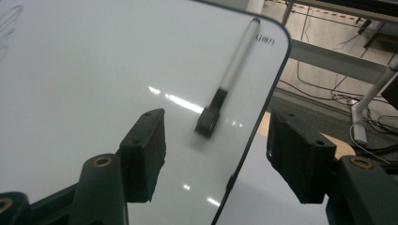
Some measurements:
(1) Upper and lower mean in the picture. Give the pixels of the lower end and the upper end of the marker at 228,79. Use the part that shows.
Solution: 201,134 and 257,18
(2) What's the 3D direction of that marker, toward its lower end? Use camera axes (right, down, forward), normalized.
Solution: [-0.44, 0.89, -0.11]
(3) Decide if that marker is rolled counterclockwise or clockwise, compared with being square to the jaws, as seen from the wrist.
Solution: Clockwise.
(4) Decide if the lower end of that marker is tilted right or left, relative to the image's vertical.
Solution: Left.
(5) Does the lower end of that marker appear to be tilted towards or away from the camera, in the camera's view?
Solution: Towards.
